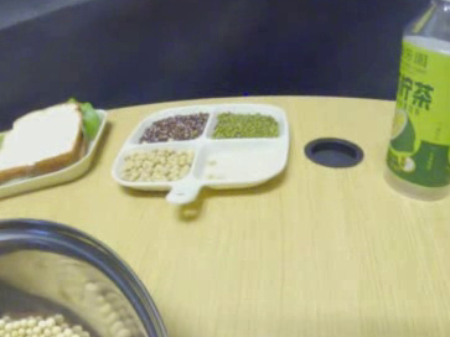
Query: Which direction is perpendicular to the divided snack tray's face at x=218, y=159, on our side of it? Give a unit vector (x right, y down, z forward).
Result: [-0.11, -0.82, -0.57]
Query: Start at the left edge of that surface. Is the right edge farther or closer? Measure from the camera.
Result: Closer.
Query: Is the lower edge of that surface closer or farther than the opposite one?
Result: Closer.
